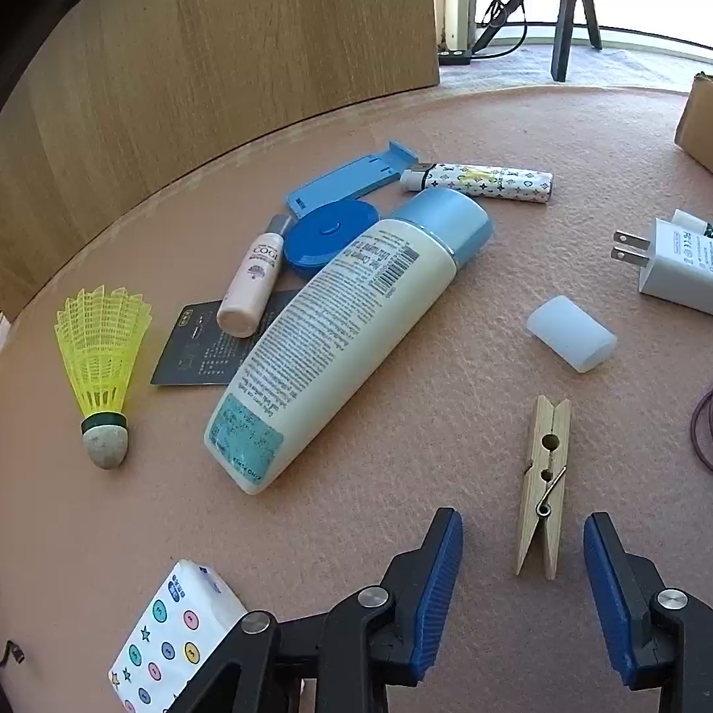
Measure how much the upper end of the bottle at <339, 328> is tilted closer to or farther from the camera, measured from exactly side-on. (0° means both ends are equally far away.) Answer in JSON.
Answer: {"direction": "farther", "degrees": 14}
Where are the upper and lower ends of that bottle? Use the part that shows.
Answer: <474, 201> and <224, 474>
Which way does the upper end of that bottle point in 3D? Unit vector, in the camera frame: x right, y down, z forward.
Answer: (0.66, -0.73, 0.18)
